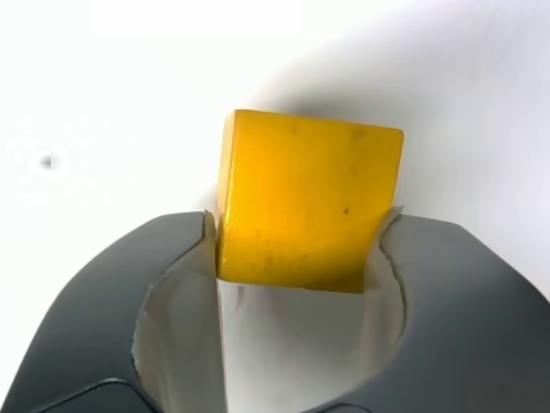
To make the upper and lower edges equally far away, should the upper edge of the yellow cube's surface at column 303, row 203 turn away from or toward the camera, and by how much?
turn it 3° away from the camera
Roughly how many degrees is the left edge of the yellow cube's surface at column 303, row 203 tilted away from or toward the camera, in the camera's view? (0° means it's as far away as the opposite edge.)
6° toward the camera
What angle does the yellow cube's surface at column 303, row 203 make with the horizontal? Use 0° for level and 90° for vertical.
8°
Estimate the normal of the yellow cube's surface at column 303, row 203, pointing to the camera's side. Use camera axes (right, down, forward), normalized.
[0.06, 0.05, -1.00]
